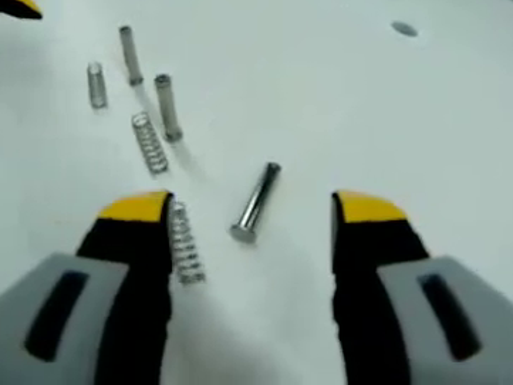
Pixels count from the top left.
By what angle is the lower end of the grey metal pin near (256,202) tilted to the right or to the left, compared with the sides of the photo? left by 25 degrees
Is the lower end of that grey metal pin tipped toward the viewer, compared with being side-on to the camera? yep
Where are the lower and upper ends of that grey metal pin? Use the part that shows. (238,240) and (274,162)
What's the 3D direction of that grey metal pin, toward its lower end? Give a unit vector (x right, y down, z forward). x=-0.36, y=0.80, z=-0.47
